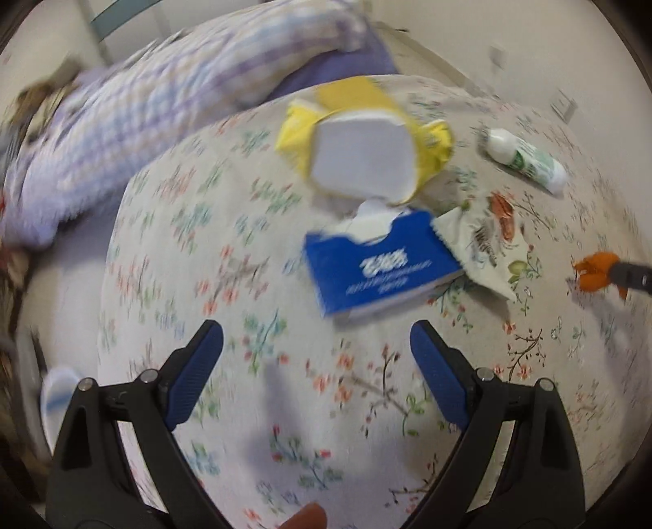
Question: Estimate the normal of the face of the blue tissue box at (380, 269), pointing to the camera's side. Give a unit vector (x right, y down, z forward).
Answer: x=-0.10, y=-0.43, z=-0.90

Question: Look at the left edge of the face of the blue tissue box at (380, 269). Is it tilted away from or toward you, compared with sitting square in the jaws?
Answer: Away.

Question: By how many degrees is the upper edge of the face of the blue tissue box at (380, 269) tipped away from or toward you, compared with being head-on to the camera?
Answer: Away by 24 deg.

